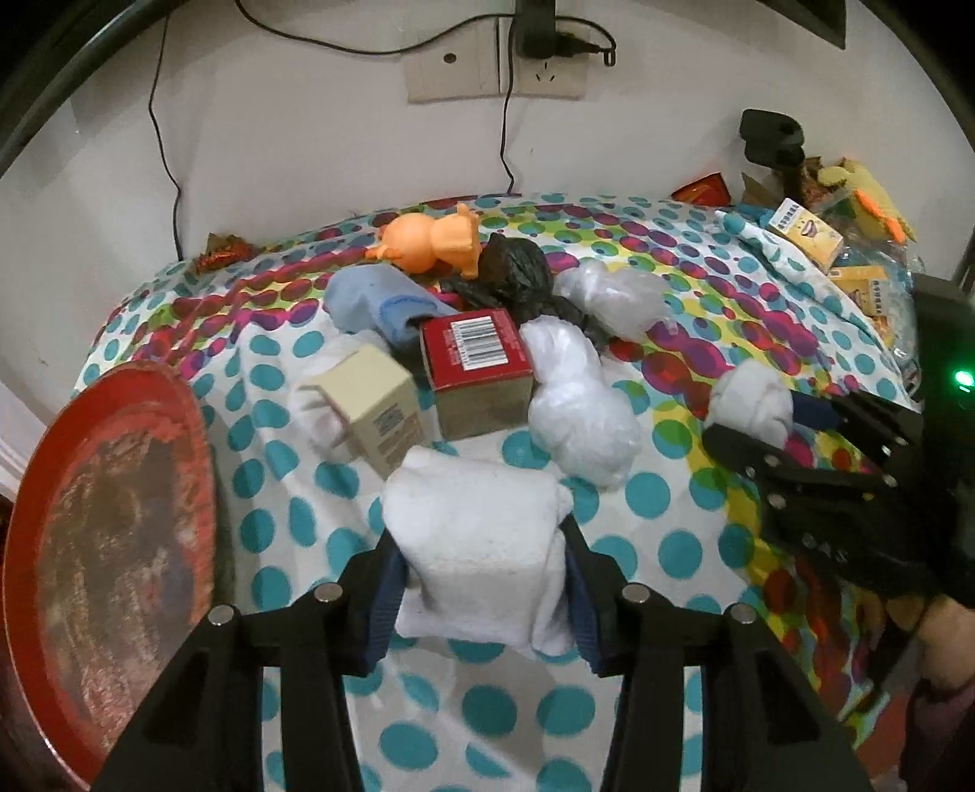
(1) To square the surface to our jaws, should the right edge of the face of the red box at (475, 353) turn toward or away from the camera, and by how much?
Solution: Turn it away from the camera by 1 deg
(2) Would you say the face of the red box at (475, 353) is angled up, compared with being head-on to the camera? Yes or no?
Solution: Yes
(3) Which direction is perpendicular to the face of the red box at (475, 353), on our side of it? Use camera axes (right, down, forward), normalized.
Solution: (0.01, -0.58, -0.81)
